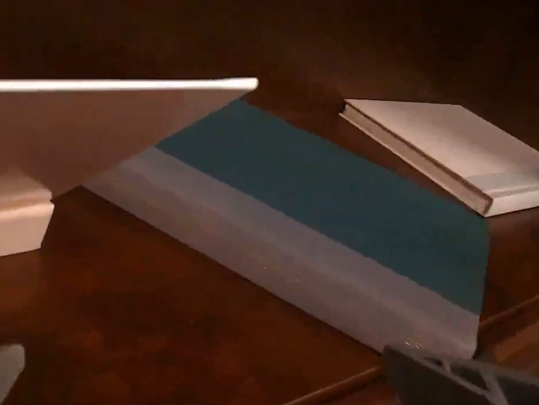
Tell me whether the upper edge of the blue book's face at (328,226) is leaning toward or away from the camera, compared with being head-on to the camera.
away
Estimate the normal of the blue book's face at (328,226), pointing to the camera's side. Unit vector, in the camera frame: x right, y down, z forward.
(0.32, -0.81, -0.48)
